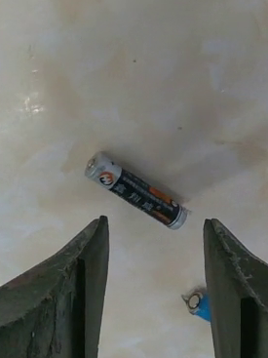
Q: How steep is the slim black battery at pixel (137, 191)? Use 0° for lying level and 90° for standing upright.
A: 1°
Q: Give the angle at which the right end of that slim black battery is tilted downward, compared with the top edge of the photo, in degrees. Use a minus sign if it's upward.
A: 32
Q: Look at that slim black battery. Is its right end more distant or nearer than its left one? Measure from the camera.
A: More distant
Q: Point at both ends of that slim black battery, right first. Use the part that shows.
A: (185, 221) and (88, 161)
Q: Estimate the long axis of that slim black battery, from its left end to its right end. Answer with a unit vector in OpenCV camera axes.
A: x=0.78, y=0.50, z=0.38
